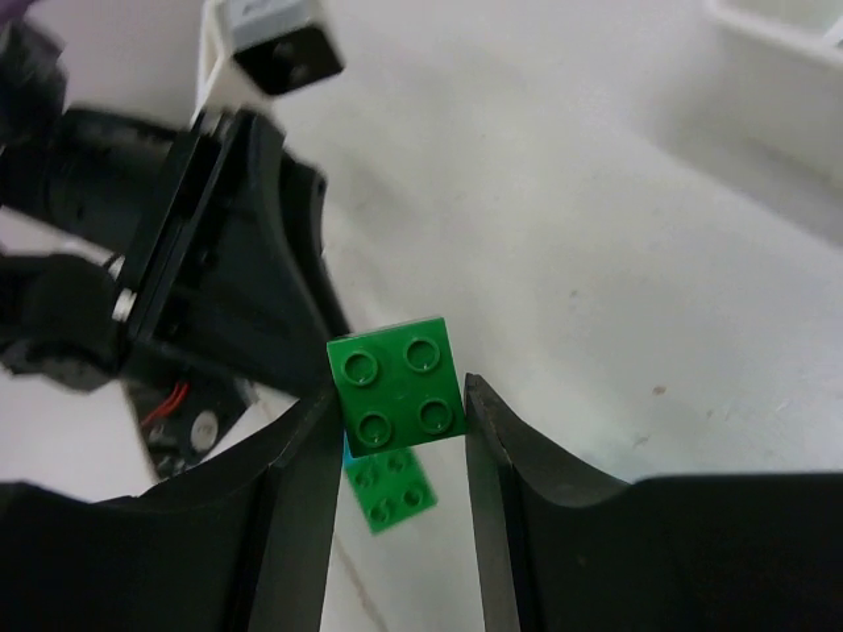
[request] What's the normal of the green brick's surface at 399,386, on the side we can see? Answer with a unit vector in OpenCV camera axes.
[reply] (0.09, -0.01, -1.00)
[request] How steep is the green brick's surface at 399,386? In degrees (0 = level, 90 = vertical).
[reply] 39°.
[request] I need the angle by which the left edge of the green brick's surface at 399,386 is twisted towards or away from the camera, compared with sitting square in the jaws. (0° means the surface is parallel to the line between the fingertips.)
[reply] 6° towards.
